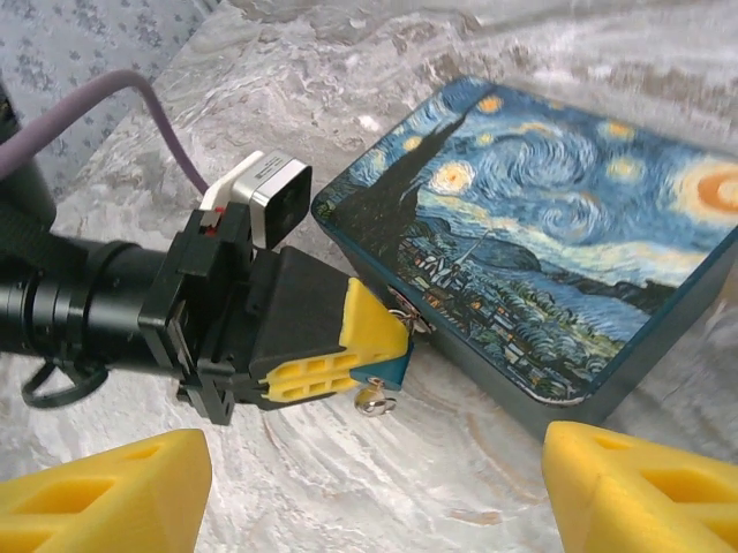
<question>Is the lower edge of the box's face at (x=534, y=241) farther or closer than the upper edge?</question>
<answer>Closer</answer>
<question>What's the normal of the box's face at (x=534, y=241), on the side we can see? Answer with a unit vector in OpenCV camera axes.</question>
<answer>[-0.34, -0.53, -0.78]</answer>
